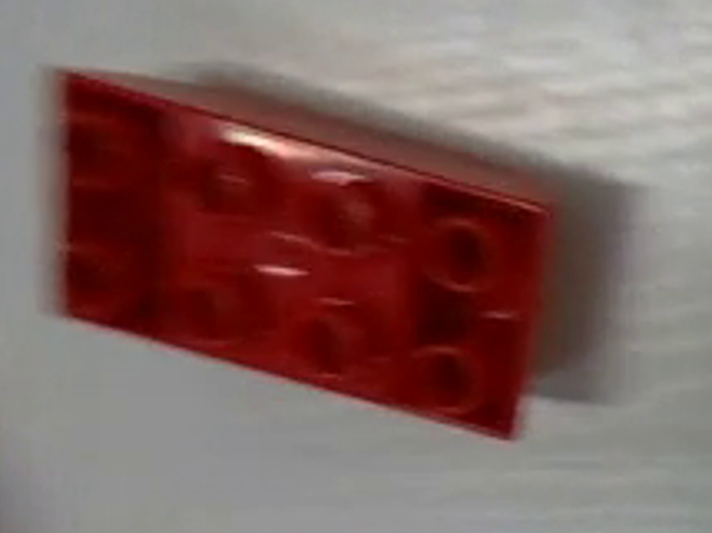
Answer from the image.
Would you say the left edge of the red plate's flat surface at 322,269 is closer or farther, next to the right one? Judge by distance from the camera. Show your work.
Normal (right, down, forward): (-0.47, 0.19, -0.86)
Result: Farther.
